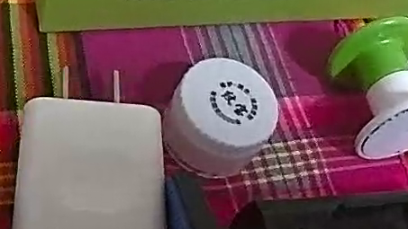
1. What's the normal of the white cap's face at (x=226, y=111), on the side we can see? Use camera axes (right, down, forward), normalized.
(0.34, -0.51, -0.79)
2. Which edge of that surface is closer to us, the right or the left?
left
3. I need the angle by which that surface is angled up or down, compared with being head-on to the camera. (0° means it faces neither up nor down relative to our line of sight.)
33 degrees up
